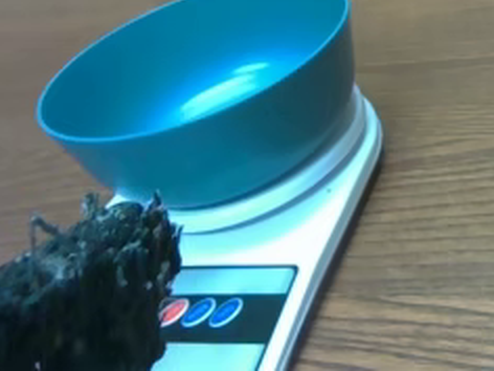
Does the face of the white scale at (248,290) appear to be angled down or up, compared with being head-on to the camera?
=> Up.
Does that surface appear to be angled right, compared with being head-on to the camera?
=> No.
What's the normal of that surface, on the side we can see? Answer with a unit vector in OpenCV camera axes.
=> (-0.39, -0.68, -0.62)
